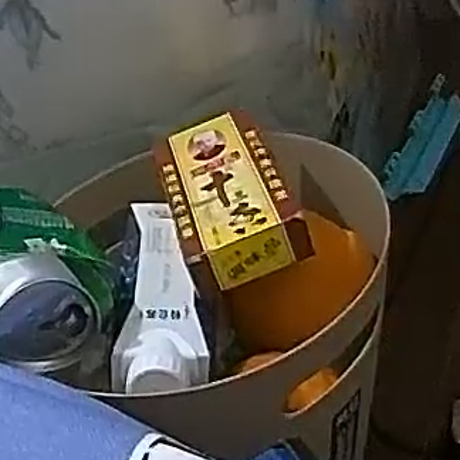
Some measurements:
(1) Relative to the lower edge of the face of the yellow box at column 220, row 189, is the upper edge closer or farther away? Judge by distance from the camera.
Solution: Farther away.
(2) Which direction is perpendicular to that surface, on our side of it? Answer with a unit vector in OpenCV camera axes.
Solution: (-0.31, -0.78, -0.55)
